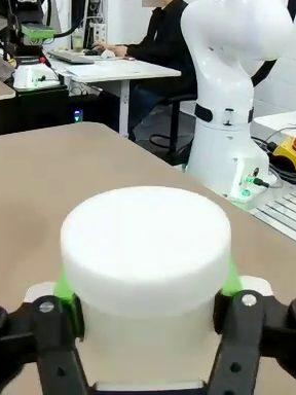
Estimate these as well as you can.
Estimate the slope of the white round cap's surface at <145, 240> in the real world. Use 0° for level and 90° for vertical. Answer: 4°
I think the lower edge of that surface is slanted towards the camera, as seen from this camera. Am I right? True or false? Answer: true
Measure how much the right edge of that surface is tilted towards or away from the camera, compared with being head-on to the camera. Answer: towards by 2°
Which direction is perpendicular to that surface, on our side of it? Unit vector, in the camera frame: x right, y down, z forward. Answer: (-0.02, -0.85, -0.52)
